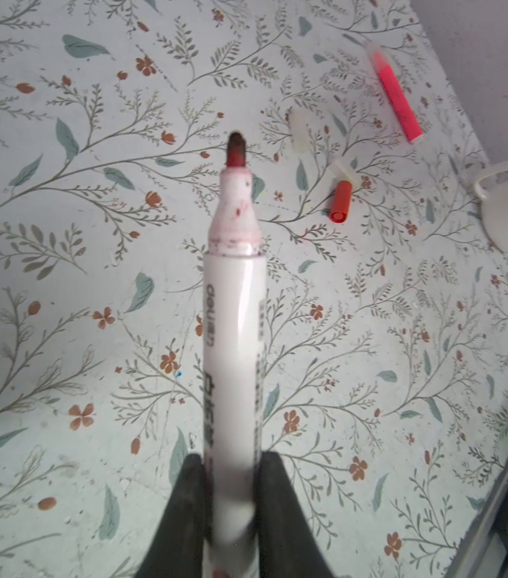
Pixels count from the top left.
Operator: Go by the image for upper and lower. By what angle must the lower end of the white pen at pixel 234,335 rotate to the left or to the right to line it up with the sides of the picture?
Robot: turn it 1° right
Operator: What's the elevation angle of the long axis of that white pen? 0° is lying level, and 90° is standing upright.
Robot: 21°
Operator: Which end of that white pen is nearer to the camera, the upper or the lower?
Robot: upper
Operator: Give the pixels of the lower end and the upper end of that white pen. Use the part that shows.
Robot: 231,577 and 235,132
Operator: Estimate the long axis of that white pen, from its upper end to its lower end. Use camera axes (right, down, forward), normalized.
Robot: (-0.02, 0.99, 0.15)
